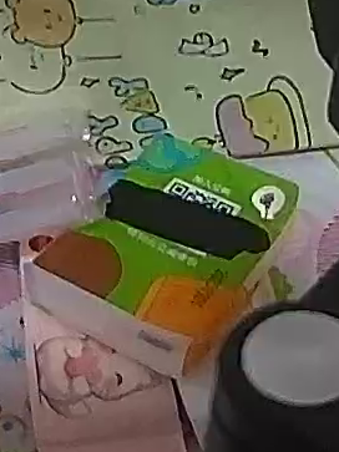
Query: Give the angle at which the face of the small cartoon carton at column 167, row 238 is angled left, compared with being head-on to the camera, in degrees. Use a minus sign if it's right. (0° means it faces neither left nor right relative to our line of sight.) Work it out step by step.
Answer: Normal (right, down, forward): (0.06, -0.66, -0.75)
Result: -5
